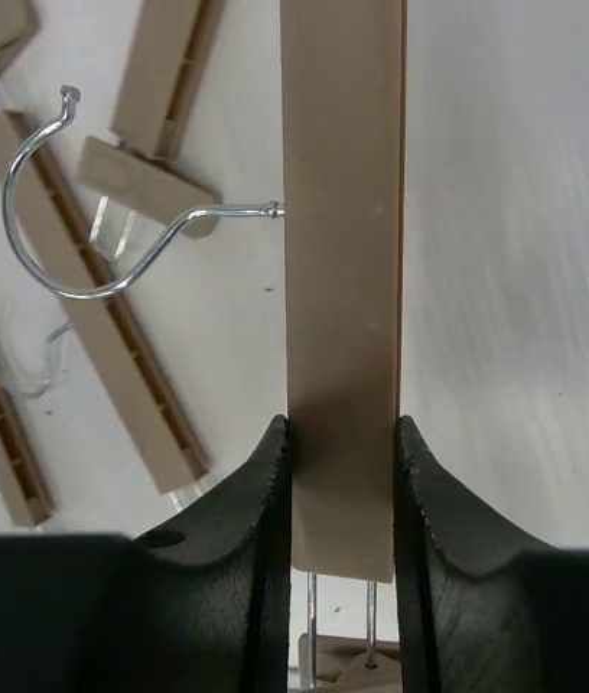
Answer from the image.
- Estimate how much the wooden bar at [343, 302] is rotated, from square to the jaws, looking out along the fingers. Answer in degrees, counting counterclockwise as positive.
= 0
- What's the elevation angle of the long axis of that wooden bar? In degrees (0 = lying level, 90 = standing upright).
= 0 deg
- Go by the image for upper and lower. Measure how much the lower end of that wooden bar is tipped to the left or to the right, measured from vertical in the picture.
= 0 deg
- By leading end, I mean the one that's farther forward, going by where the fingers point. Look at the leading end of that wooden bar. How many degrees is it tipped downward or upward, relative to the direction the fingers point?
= up by 56 deg
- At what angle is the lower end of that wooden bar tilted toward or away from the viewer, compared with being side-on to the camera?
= away by 14 deg
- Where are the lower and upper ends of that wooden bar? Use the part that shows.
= [342, 582] and [344, 0]
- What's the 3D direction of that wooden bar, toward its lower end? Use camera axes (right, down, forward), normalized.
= [0.02, 0.96, 0.27]
